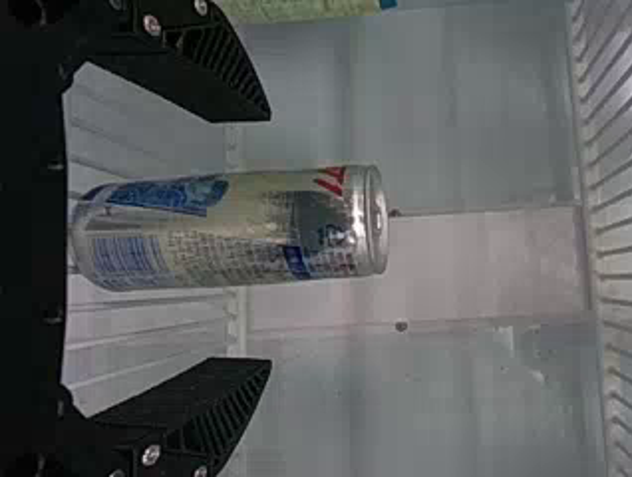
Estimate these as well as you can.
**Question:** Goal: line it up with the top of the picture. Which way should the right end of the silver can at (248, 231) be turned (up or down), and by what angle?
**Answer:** Turn it 4° down.

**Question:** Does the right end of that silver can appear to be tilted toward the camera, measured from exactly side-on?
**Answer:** Yes.

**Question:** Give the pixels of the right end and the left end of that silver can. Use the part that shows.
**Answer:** (387, 223) and (71, 242)

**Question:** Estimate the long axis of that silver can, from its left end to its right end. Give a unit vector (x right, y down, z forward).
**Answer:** (0.96, -0.06, -0.27)

